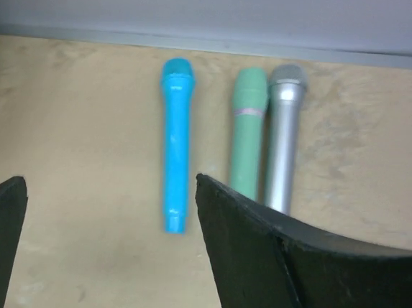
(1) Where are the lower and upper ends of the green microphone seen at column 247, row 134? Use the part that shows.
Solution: column 241, row 199 and column 252, row 67
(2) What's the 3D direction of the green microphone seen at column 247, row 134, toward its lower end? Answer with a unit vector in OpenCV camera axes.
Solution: [-0.11, 0.98, -0.19]
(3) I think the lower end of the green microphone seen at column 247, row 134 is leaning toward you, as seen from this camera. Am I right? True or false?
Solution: True
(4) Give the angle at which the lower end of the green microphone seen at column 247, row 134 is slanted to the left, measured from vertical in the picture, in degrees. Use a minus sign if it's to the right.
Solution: 5
